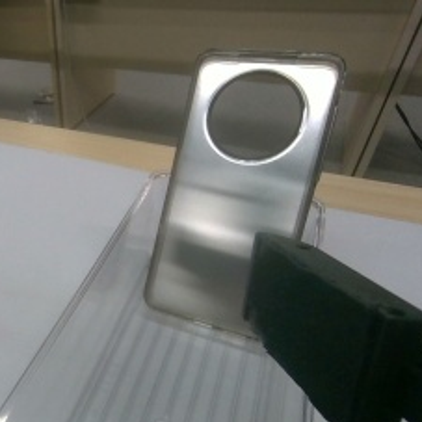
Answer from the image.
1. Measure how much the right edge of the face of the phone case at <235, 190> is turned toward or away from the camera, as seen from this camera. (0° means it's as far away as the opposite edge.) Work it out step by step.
Normal (right, down, forward): (-0.06, -0.03, -1.00)
Result: 0°.
